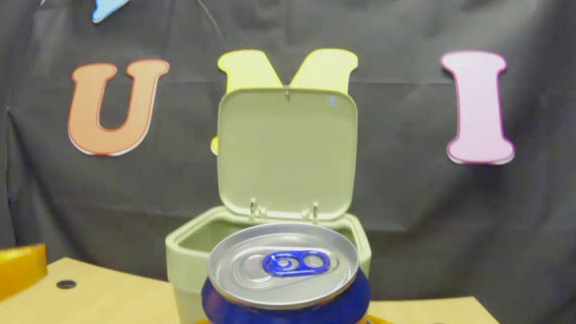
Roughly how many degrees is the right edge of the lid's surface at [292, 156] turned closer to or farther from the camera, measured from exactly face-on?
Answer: Closer to the camera by 5°
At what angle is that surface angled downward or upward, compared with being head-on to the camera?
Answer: Downward by 6°
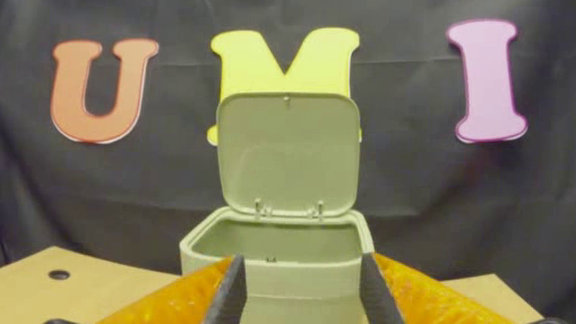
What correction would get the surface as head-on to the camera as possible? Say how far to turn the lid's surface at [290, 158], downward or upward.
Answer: Turn it upward by 13°
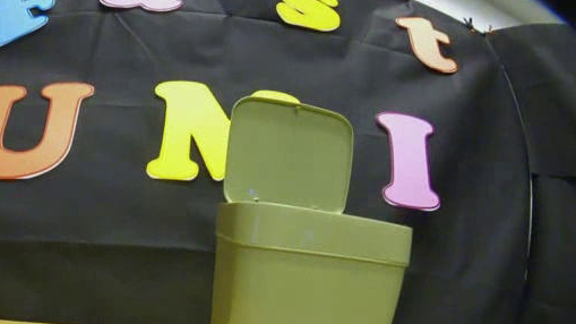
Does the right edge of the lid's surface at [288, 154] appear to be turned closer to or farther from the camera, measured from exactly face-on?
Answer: Farther from the camera
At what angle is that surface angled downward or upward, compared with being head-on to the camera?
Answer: Upward by 8°
